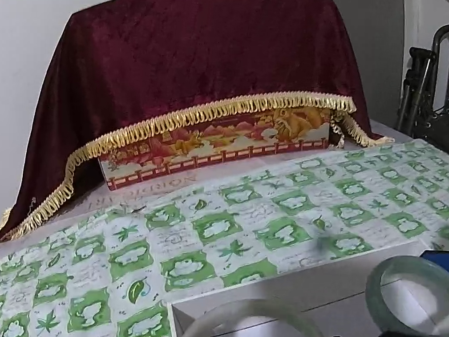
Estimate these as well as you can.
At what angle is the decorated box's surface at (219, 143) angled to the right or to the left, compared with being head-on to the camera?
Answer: to the right by 12 deg
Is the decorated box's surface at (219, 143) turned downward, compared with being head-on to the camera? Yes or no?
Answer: yes
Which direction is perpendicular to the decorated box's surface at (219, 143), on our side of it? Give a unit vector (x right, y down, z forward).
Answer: x=0.22, y=0.38, z=-0.90
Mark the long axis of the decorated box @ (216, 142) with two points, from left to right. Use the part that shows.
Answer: (103, 176) and (332, 125)
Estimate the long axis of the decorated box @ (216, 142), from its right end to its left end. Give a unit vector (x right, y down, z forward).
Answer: x=-0.96, y=0.22, z=-0.15
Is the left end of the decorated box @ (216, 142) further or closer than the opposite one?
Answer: closer
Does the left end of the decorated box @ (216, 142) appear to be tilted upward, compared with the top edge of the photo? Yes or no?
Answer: no
